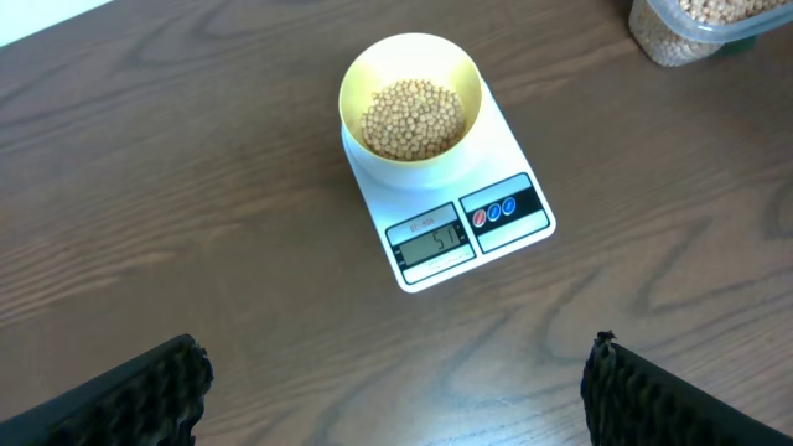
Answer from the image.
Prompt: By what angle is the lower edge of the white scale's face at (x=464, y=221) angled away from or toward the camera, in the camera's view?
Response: Toward the camera by 9°.

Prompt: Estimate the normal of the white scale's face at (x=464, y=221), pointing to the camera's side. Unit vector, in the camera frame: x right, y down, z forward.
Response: [-0.05, -0.16, -0.99]

